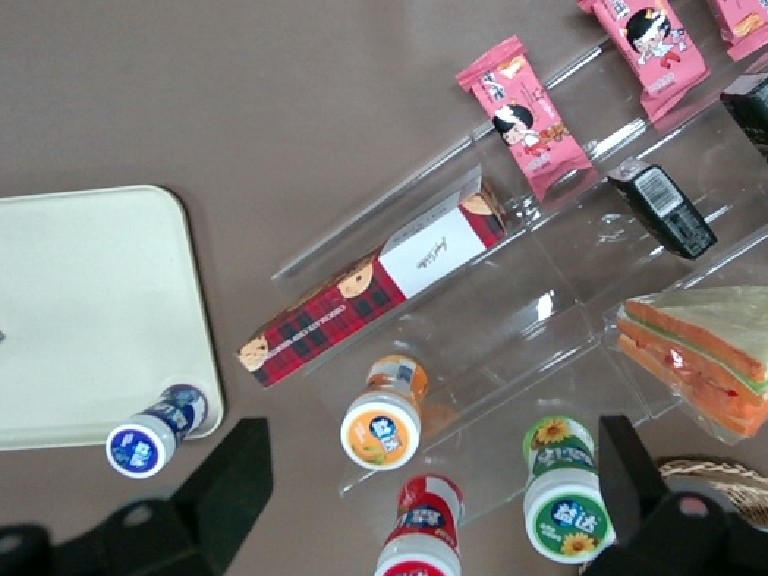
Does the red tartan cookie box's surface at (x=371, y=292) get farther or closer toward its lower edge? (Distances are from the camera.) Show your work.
Normal (right, down, forward): [-0.18, 0.33, -0.93]
Result: Farther

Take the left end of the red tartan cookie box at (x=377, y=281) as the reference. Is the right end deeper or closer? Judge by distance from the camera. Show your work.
Ends: right (x=496, y=201); left (x=246, y=370)
Axis, left to right (right, down, forward): [0.79, -0.53, -0.32]
Result: Closer

